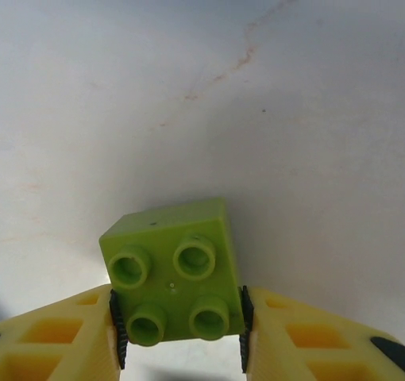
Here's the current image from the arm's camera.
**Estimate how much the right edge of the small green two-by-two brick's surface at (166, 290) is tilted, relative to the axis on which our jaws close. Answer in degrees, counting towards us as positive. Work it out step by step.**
Normal (right, down, forward): (-0.10, 0.14, -0.99)
Line between the fingertips: (1.00, 0.01, 0.07)
Result: 9

